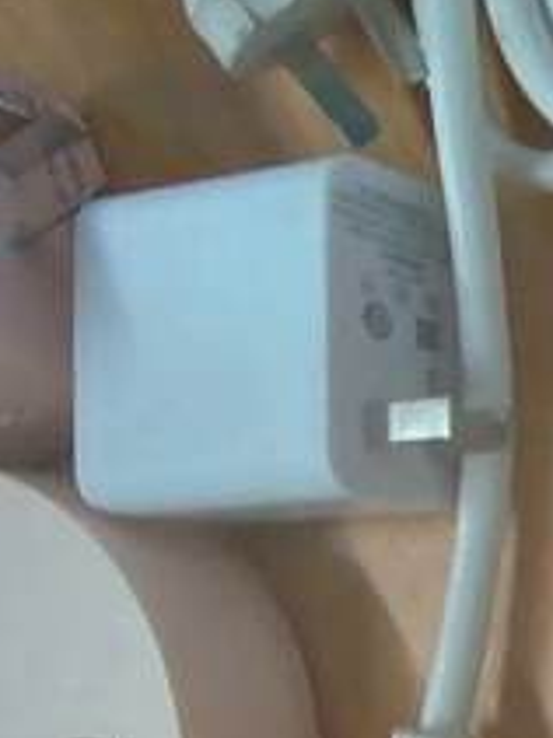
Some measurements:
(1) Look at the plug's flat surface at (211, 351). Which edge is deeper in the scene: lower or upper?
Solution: upper
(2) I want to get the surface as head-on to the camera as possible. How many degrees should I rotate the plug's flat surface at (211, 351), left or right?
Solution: turn it 48 degrees right
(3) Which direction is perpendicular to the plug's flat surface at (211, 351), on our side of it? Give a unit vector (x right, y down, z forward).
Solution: (-0.71, -0.15, -0.68)
